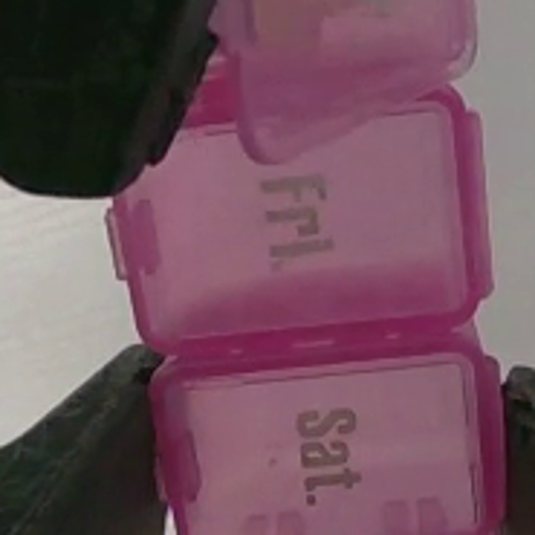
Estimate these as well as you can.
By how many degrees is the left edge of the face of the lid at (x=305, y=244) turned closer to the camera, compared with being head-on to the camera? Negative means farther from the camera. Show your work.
Normal (right, down, forward): x=-0.09, y=0.32, z=-0.94
Result: -3
